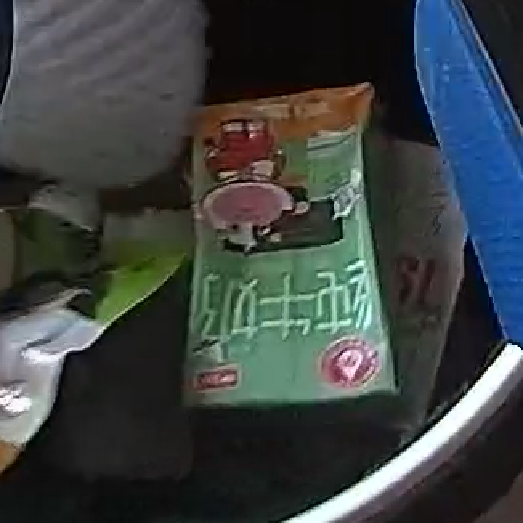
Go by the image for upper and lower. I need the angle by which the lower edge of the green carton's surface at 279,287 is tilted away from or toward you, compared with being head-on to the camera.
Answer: 20° toward
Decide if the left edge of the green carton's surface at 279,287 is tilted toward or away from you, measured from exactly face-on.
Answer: Away
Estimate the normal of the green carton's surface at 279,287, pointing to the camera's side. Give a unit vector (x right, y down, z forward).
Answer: (-0.23, -0.36, -0.91)
